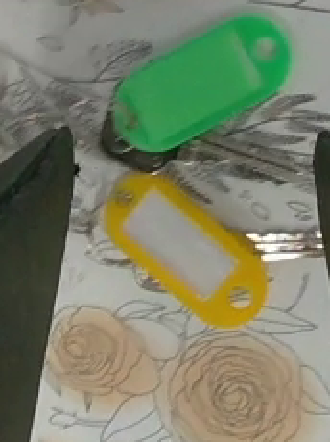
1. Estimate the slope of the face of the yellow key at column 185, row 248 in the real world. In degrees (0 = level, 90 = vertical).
5°
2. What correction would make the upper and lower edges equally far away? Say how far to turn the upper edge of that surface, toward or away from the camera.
turn it 16° away from the camera
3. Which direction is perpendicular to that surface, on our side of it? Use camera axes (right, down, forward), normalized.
x=-0.15, y=0.24, z=-0.96
